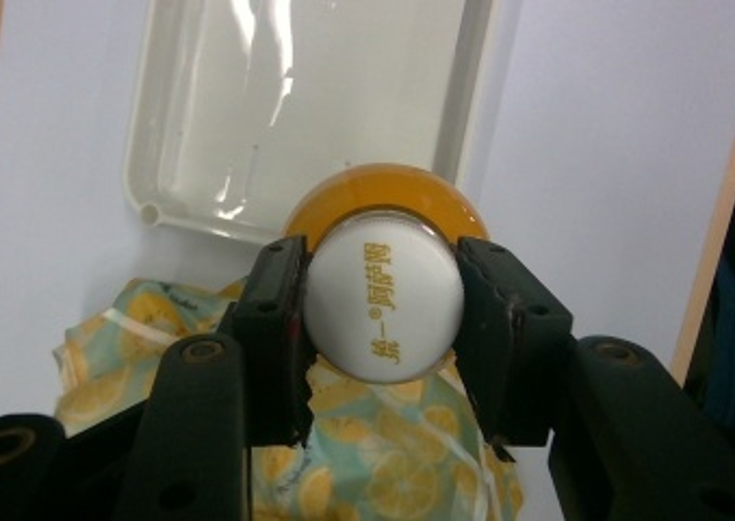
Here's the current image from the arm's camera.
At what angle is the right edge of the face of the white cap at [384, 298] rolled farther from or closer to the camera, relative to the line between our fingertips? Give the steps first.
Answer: Normal (right, down, forward): (-0.02, 0.15, -0.99)
Line between the fingertips: (1.00, 0.00, 0.06)
Result: closer by 5 degrees
